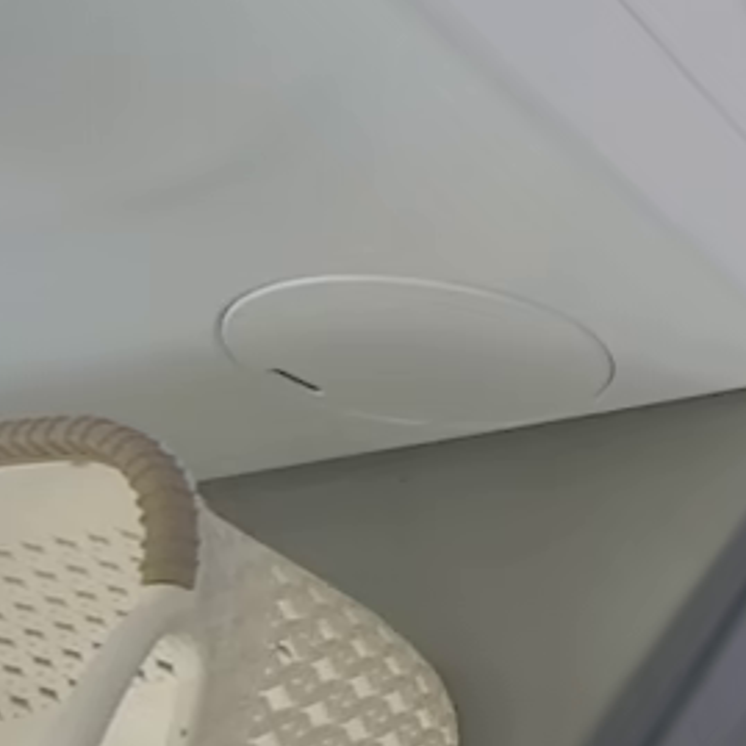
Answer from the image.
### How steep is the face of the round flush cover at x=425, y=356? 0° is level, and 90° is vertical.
90 degrees.

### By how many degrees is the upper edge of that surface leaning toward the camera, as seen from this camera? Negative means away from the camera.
65

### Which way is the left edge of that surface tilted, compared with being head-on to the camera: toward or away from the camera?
Away.

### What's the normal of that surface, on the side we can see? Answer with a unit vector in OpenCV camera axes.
(-0.21, 0.89, -0.39)

